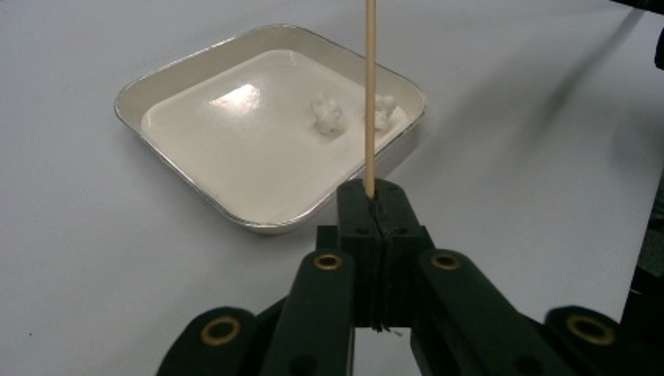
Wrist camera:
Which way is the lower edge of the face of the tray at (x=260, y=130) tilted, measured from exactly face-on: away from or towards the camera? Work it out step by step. Normal (right, down, forward): (0.05, -0.63, -0.78)
Result: towards
